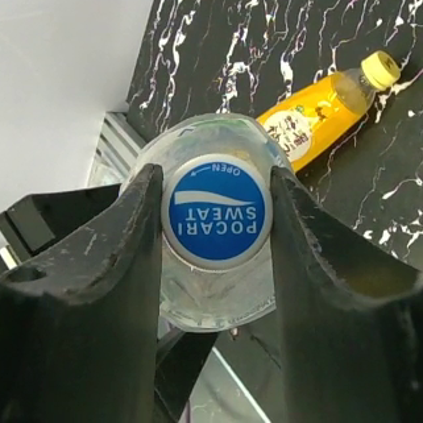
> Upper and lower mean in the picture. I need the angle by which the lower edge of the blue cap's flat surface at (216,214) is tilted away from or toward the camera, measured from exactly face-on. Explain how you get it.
Normal (right, down, forward): (0.01, 0.13, -0.99)
Result: away by 8 degrees
